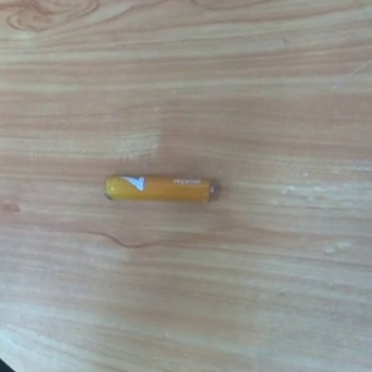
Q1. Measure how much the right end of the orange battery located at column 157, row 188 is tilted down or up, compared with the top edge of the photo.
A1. 2 degrees down.

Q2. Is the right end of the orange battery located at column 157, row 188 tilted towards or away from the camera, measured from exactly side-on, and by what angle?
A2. 5 degrees towards.

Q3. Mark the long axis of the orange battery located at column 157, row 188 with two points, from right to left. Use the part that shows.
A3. column 214, row 191 and column 104, row 186

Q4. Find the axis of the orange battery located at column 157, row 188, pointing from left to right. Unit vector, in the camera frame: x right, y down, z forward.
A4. x=1.00, y=0.06, z=-0.04

